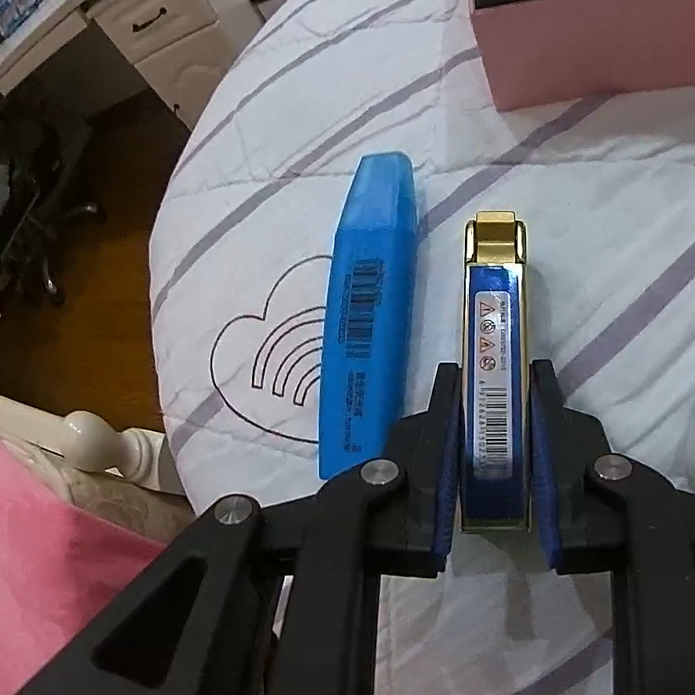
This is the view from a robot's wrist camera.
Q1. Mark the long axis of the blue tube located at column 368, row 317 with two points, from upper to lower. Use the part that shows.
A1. column 391, row 151 and column 354, row 483

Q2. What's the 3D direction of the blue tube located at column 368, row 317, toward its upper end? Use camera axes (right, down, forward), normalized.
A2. x=0.12, y=-0.97, z=0.22

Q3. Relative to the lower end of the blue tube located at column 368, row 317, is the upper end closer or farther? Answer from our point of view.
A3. Farther.

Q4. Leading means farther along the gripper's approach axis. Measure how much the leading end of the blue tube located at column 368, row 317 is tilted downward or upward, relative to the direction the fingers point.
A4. Up by 49°.

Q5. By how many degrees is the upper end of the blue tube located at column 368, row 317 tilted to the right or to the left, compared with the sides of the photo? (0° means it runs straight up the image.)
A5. Right by 6°.

